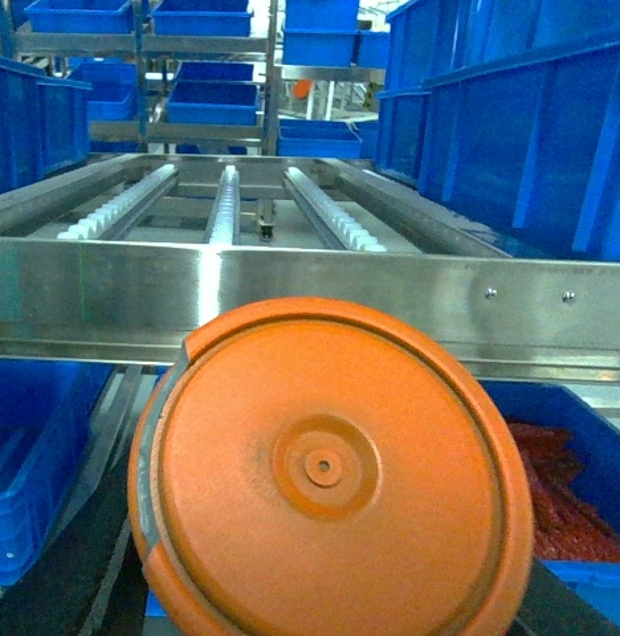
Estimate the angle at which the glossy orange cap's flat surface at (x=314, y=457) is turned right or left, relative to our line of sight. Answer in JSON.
{"direction": "right", "degrees": 9}
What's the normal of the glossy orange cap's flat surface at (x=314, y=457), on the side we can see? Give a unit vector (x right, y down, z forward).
(0.15, -0.20, -0.97)
